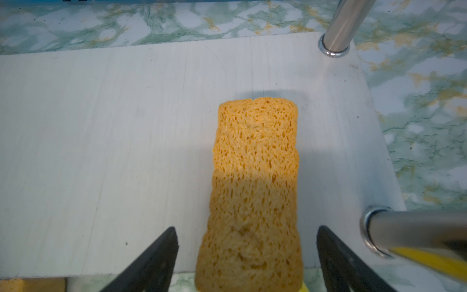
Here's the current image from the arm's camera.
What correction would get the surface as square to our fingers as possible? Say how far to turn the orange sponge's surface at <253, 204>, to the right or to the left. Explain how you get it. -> Normal (right, down, forward): (-0.11, -0.29, -0.95)
Fingers: (0.06, -0.47, 0.88)
Result: turn it 4° to the right
